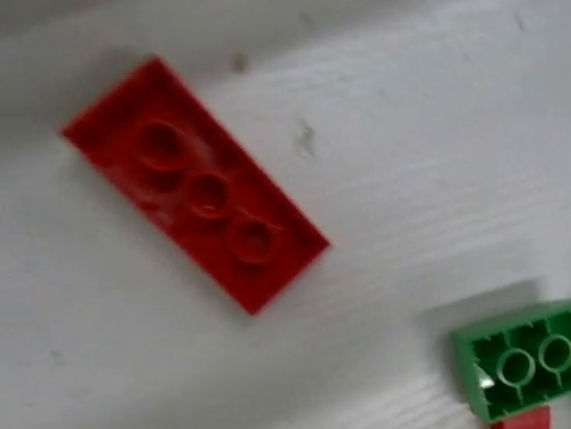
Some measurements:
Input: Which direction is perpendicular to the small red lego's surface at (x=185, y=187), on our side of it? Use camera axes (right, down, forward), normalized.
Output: x=0.00, y=-0.01, z=-1.00
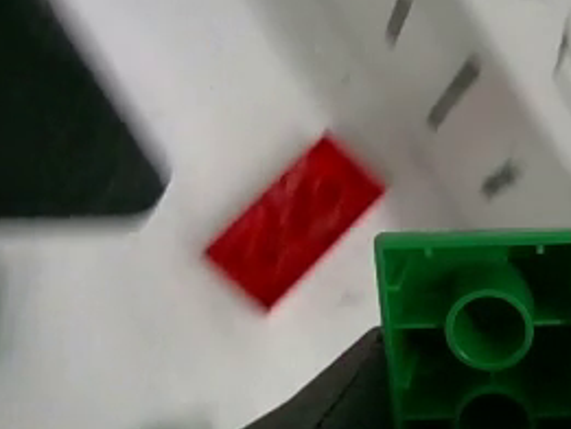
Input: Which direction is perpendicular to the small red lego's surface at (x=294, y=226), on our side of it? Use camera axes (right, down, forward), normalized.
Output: x=0.04, y=-0.16, z=-0.99
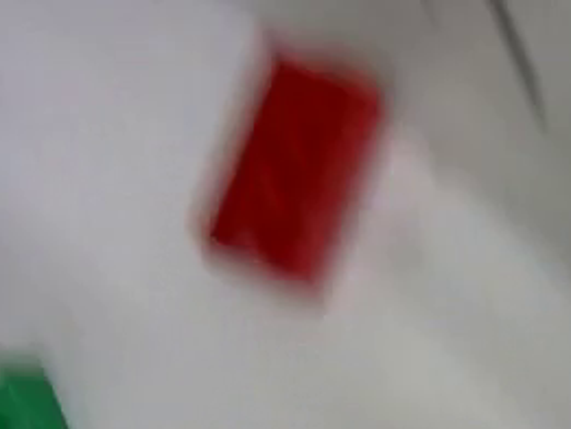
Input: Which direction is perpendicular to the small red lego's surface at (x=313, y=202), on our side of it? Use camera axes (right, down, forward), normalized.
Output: x=-0.36, y=-0.25, z=-0.90
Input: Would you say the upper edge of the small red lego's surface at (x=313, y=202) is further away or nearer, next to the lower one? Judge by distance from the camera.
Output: further away
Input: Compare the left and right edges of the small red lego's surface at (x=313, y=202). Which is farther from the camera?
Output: the left edge
